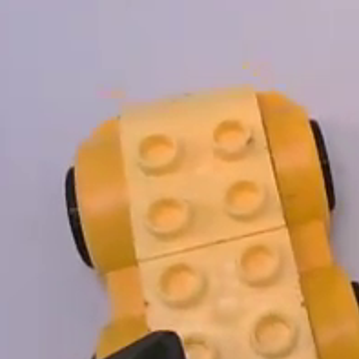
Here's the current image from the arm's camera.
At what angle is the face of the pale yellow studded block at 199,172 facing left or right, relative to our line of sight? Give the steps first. Normal (right, down, forward): [-0.17, -0.38, -0.91]
Result: 9° left
